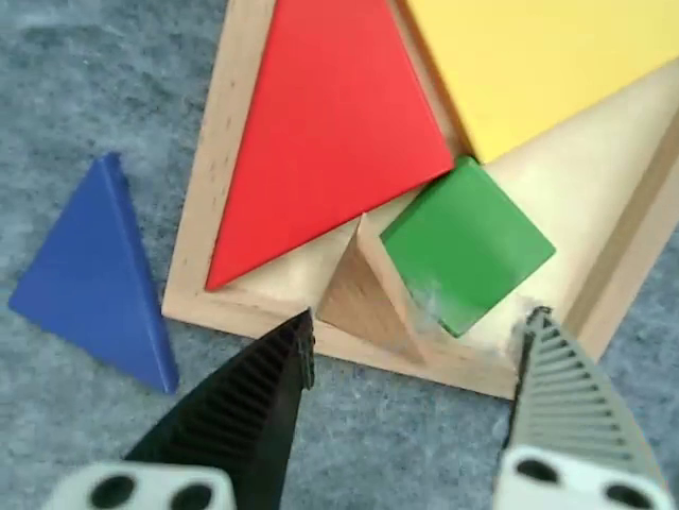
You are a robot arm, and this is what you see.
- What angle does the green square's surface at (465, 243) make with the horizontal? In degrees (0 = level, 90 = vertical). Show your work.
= Normal (right, down, forward): x=0.08, y=0.32, z=-0.95
Up: x=0.06, y=0.34, z=-0.94
Result: 1 degree
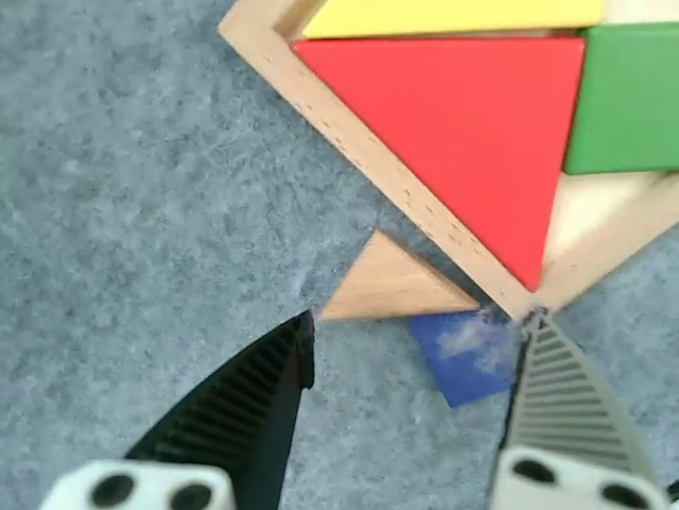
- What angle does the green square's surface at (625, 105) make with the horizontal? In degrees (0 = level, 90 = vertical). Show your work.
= Normal (right, down, forward): x=0.01, y=0.42, z=-0.91
Up: x=0.01, y=0.44, z=-0.90
Result: 1 degree
